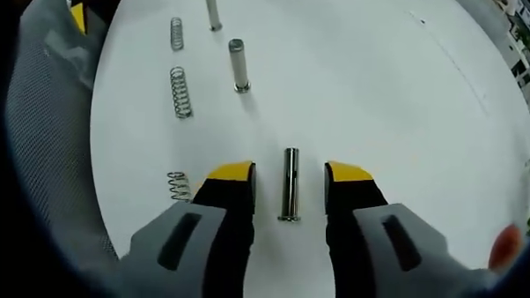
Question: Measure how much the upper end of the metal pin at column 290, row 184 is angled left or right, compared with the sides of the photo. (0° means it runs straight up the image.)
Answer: 1° right

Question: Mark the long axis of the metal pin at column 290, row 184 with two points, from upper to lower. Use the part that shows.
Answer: column 291, row 147 and column 289, row 221

